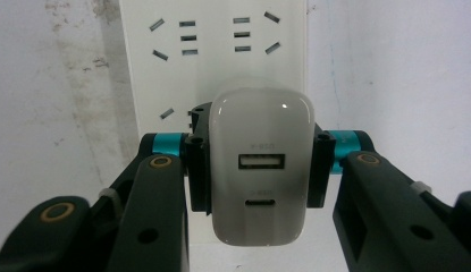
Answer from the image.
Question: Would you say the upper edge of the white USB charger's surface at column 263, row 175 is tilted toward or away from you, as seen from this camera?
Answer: Toward me

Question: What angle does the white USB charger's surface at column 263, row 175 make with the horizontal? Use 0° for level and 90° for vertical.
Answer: 4°

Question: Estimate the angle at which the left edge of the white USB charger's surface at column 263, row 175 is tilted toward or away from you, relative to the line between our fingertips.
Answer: 1° away from me

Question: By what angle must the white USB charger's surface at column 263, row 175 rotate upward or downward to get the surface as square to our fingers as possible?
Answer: Turn it 1° downward

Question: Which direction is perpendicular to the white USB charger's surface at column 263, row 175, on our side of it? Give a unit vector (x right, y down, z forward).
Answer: (0.01, 0.30, -0.95)

